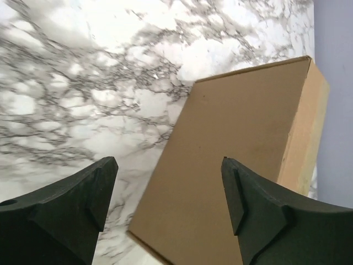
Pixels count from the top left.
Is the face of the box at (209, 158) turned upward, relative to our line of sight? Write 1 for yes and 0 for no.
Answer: 1
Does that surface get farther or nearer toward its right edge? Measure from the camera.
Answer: nearer
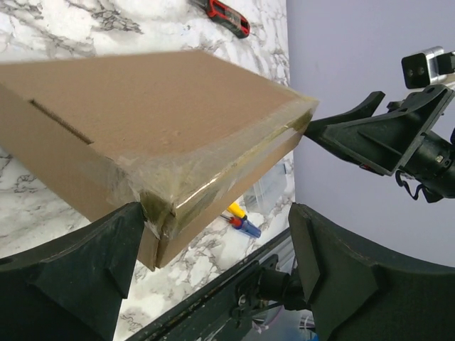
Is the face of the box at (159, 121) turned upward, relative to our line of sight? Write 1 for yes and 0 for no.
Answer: 1
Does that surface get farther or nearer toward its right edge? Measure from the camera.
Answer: farther
